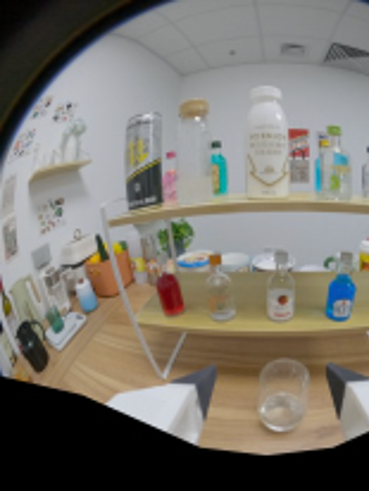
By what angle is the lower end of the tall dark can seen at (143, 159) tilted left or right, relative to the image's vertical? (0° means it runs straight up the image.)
Right by 1°
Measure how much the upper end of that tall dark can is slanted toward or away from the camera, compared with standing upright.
Toward the camera by 1°
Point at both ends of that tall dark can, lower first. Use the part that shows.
(146, 206) and (145, 114)
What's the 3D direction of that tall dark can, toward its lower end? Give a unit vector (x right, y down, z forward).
(0.16, 0.95, 0.28)
